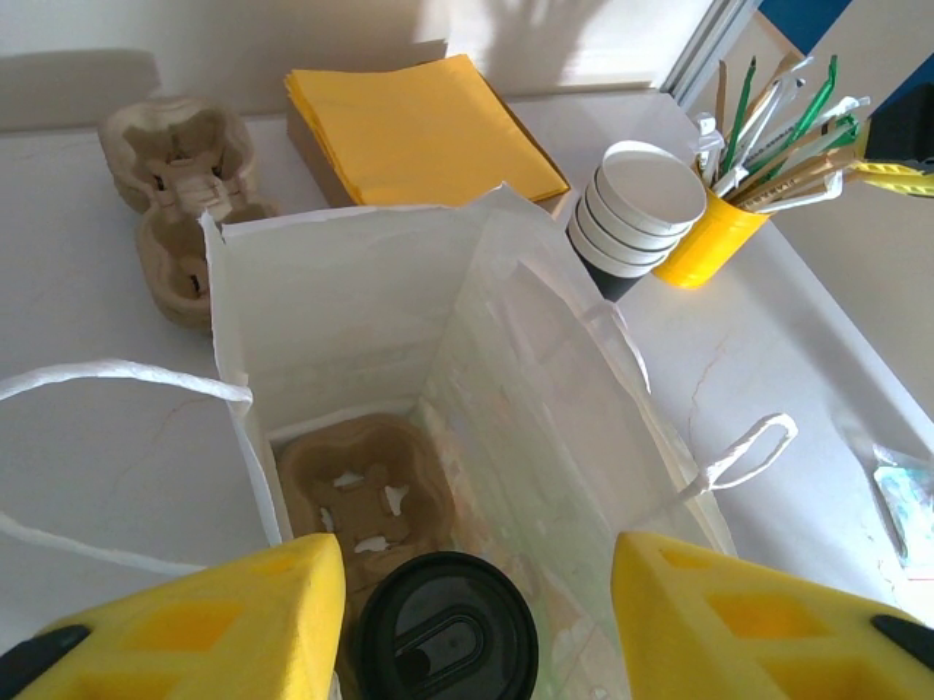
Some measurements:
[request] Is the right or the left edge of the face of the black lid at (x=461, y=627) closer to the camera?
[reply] Left
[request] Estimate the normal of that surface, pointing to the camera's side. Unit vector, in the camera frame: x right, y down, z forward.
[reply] (0.21, -0.45, -0.87)
